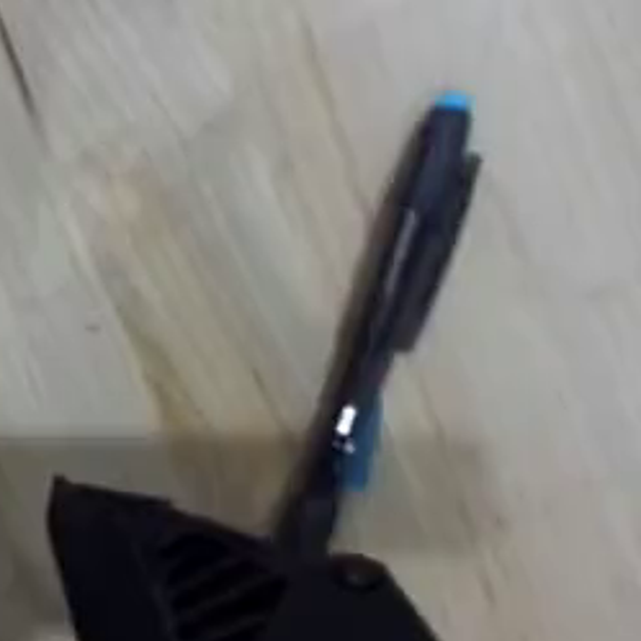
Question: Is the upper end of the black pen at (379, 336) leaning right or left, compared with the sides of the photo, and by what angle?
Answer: 20 degrees right

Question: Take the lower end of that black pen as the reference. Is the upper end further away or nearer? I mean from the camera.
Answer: further away

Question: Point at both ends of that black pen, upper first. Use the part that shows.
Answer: (466, 94) and (301, 552)

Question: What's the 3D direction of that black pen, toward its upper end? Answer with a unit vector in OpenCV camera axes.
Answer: x=0.28, y=-0.95, z=0.16

